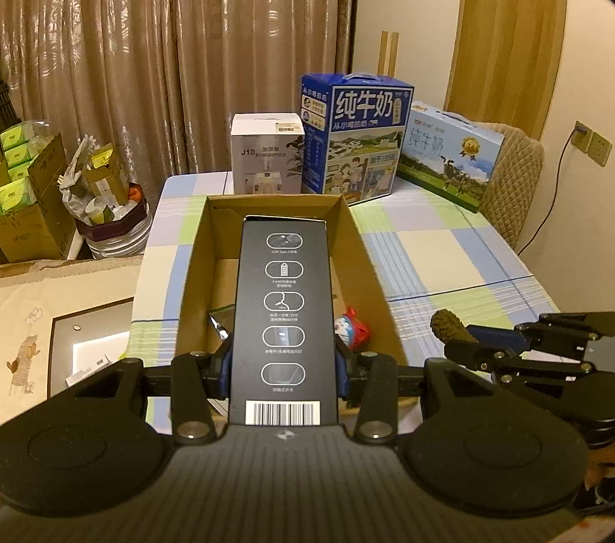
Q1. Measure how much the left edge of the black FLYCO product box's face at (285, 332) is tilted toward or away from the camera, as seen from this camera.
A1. Toward by 5 deg.

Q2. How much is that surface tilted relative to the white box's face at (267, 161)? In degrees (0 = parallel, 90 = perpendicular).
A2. 78 deg.

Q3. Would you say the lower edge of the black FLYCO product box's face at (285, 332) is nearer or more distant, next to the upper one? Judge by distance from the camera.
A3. Nearer.

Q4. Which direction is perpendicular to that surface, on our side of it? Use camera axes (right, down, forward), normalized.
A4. [0.14, -0.54, -0.83]

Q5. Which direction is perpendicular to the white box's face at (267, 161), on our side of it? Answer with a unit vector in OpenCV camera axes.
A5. [0.13, 0.71, -0.69]

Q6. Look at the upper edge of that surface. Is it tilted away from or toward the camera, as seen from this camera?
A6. Toward.

